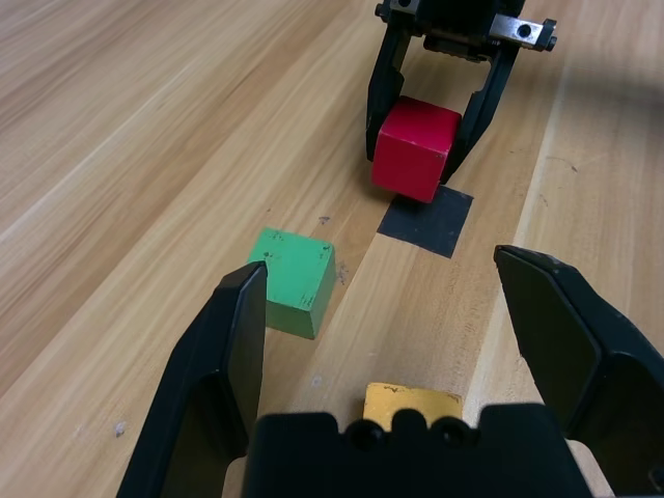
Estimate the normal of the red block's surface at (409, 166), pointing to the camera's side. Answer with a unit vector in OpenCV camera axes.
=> x=-0.42, y=0.67, z=-0.61
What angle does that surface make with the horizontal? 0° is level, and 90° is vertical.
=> 81°
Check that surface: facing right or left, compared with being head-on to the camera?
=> left
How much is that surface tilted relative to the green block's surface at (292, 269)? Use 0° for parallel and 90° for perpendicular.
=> 80°
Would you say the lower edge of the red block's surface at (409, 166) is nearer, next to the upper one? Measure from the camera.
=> no
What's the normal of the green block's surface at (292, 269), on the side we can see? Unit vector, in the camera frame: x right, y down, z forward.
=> x=-0.01, y=-0.52, z=-0.85
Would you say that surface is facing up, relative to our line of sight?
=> yes
